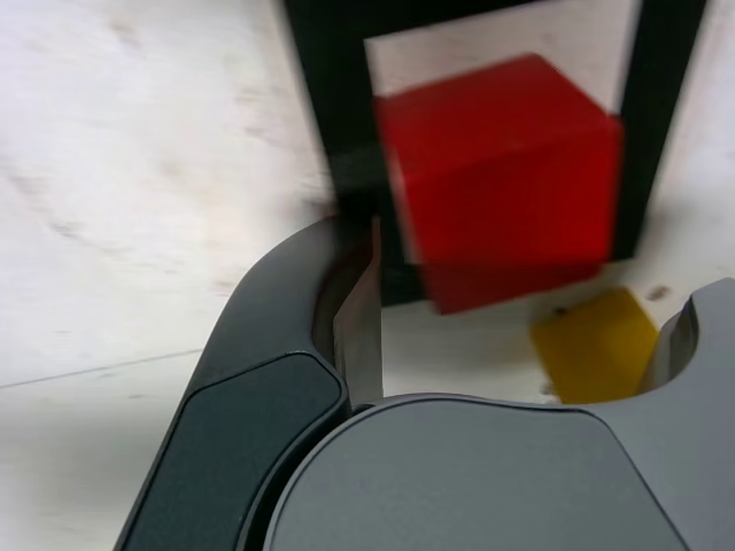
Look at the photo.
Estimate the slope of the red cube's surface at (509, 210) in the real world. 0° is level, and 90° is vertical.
4 deg
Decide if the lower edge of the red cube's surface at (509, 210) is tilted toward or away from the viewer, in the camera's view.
away
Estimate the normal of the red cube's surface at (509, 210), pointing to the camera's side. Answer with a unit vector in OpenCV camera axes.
(0.05, 0.63, -0.77)
